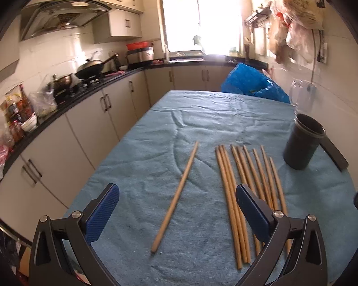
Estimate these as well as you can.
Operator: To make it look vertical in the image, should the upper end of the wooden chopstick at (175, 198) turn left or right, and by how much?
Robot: turn it 22 degrees left
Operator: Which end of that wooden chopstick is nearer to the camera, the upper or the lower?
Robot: lower
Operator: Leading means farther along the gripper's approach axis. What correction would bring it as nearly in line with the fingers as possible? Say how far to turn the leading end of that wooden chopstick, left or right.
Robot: turn it 21 degrees left
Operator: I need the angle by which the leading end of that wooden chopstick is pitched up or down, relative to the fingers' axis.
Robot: 25 degrees up
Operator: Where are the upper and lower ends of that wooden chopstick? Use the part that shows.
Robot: (197, 141) and (151, 252)
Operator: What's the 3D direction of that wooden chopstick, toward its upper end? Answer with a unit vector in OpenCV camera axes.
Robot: [0.32, -0.60, 0.73]
